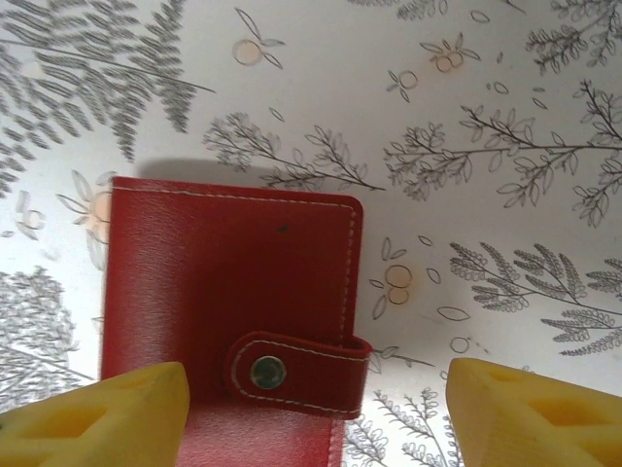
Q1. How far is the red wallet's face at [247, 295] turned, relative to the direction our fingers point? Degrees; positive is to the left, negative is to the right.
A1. 1

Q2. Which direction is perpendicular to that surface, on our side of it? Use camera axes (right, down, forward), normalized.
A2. (-0.02, 0.02, -1.00)

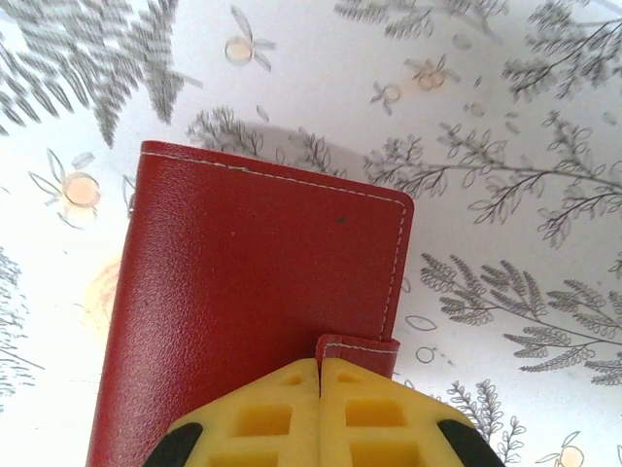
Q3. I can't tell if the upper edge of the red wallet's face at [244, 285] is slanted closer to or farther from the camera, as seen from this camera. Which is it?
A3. closer to the camera

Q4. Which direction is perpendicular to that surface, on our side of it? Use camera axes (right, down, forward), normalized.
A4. (0.12, 0.08, -0.99)

